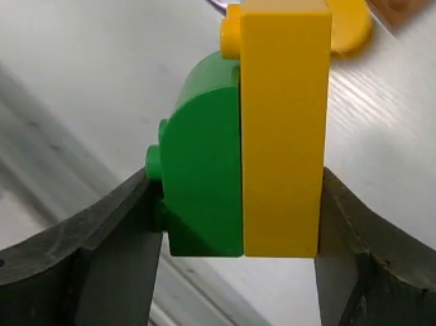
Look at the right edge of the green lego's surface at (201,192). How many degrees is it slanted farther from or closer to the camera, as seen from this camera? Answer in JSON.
{"direction": "closer", "degrees": 12}
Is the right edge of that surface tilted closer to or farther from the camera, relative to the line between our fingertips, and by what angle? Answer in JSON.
{"direction": "closer", "degrees": 4}
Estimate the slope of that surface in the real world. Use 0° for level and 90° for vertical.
27°
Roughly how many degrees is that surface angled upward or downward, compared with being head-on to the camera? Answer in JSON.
{"direction": "down", "degrees": 28}
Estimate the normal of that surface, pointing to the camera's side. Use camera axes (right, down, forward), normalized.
[-0.15, 0.41, -0.90]
